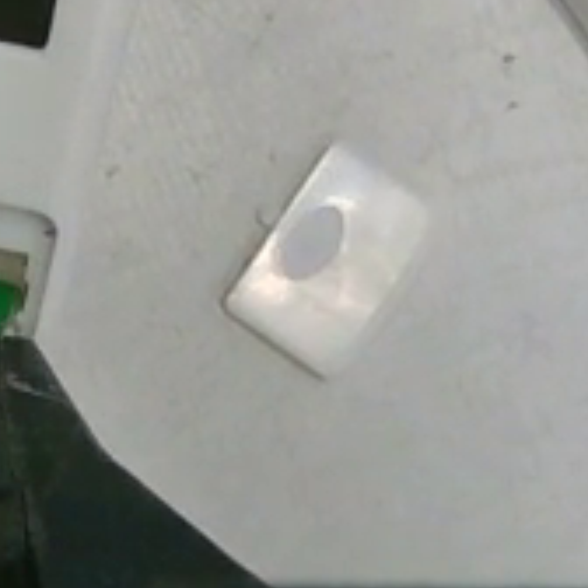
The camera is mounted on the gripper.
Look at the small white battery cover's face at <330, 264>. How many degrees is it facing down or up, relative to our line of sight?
1 deg down

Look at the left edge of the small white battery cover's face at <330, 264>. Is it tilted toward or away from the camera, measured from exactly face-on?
toward

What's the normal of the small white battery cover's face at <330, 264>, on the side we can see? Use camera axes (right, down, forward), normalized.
[0.26, 0.04, -0.97]

